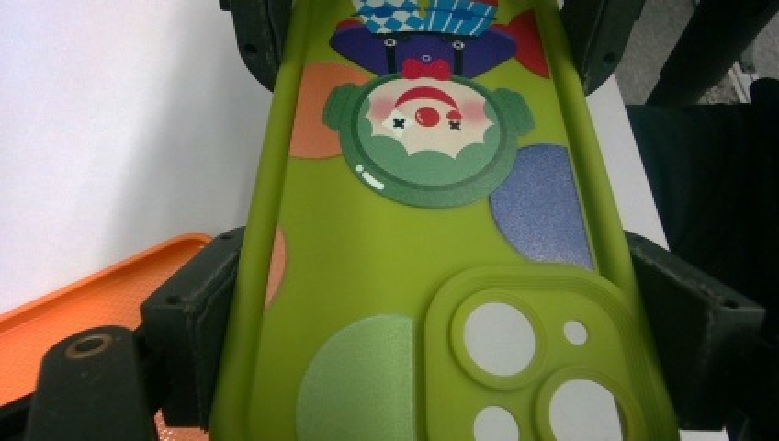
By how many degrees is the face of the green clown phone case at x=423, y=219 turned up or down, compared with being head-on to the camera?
up by 27 deg
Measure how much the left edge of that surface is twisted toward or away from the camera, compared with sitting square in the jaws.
0 deg
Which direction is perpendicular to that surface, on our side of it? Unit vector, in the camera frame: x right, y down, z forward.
[-0.01, -0.44, -0.90]
